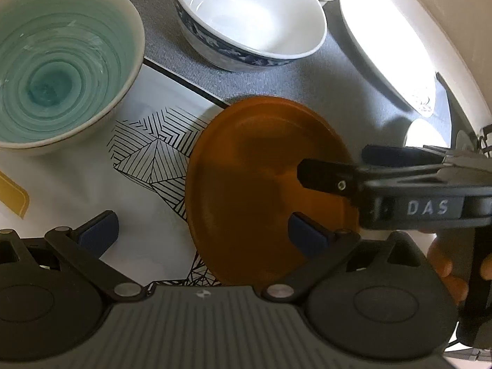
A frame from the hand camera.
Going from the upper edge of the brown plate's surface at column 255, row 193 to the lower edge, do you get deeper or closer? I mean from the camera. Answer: closer
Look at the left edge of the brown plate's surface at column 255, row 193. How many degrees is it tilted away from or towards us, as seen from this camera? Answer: 27° towards
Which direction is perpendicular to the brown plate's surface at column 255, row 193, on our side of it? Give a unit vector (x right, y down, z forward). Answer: (0.42, -0.16, -0.89)
